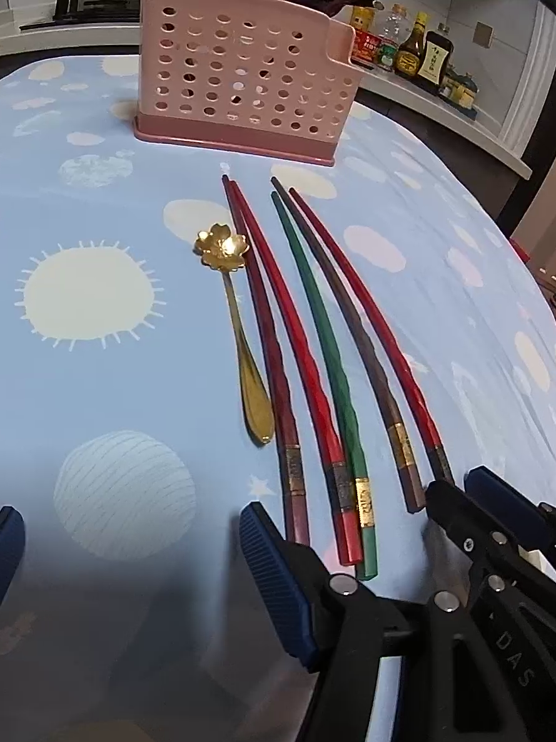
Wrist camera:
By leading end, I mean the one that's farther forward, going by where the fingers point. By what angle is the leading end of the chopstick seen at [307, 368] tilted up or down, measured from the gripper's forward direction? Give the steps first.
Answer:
Ends: upper [230, 180]; lower [352, 565]
Axis, lower to upper (right, down, forward): [-0.24, -0.84, 0.49]
Fingers: [-0.38, -0.18, 0.91]
Result: Up by 47 degrees
